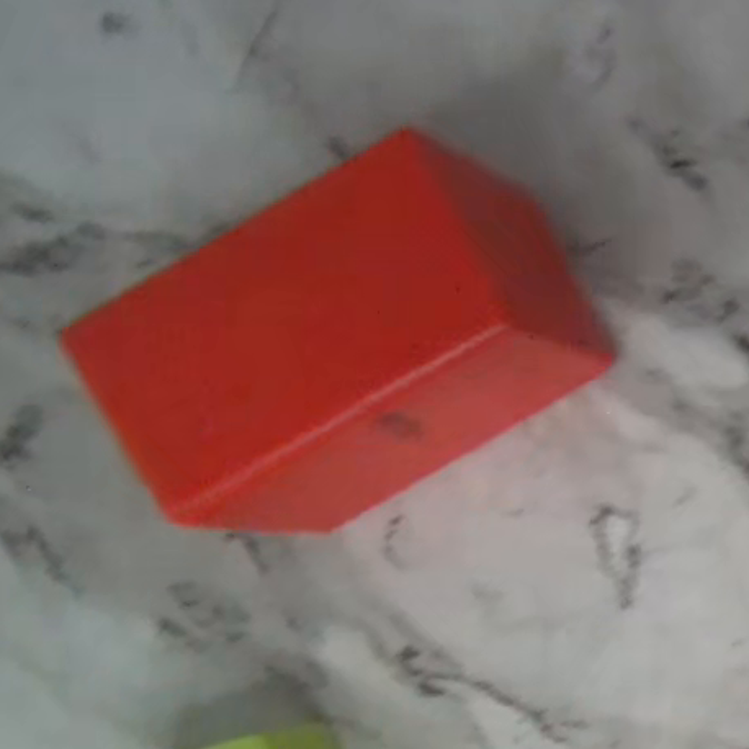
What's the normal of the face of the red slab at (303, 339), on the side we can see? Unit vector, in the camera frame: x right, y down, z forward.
[-0.58, -0.09, -0.81]
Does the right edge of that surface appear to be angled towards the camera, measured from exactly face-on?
Yes
